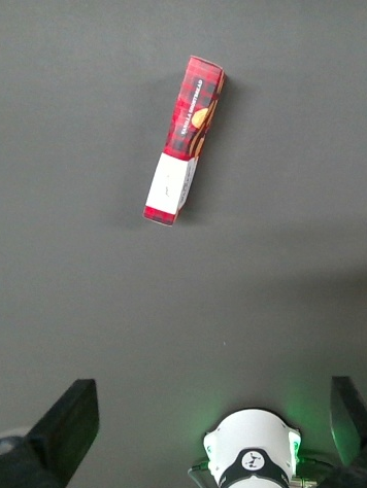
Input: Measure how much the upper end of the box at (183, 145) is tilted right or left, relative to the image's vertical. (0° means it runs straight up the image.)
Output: right by 18 degrees
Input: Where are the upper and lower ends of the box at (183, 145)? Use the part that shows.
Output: (211, 62) and (157, 222)
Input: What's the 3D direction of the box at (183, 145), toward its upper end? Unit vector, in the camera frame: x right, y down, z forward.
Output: x=0.32, y=-0.89, z=-0.33
